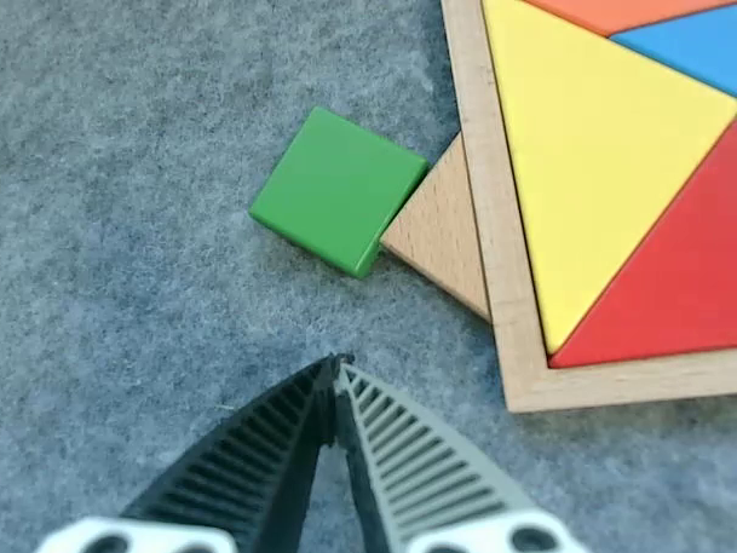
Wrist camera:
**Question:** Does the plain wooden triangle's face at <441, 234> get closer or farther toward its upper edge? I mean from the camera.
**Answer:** Farther.

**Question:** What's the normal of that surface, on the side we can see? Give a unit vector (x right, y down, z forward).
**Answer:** x=-0.18, y=-0.19, z=-0.97

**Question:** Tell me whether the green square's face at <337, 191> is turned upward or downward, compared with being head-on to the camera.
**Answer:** Up.

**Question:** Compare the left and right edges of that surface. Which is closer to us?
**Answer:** Right.

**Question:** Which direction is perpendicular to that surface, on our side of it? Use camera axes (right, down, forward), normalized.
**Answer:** x=-0.20, y=-0.19, z=-0.96

